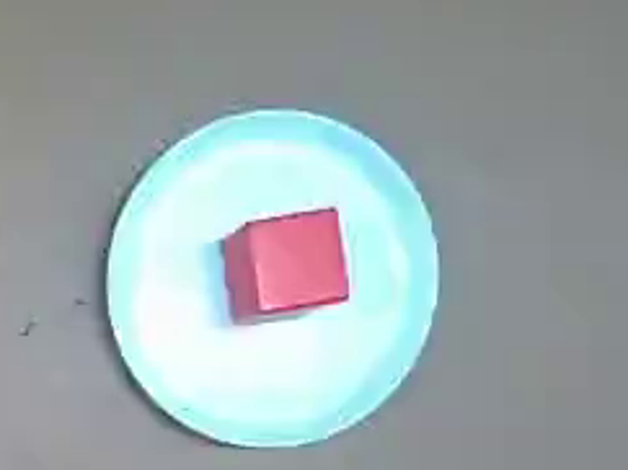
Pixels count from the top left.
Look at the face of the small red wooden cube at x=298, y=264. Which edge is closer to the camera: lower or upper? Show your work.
Normal (right, down, forward): x=0.30, y=-0.18, z=-0.94
Result: lower
